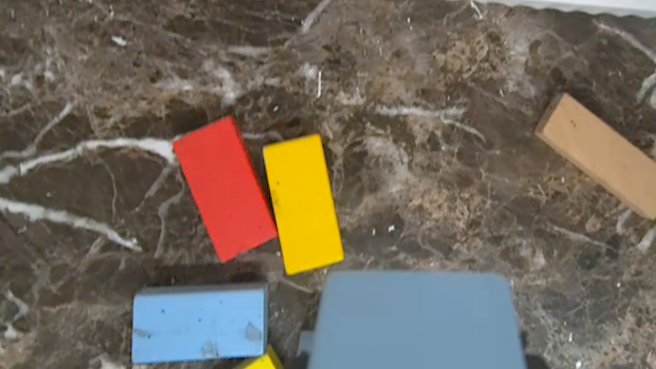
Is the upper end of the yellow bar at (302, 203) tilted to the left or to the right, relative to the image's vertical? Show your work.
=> Ends: upper (289, 140); lower (316, 268)
Result: Left
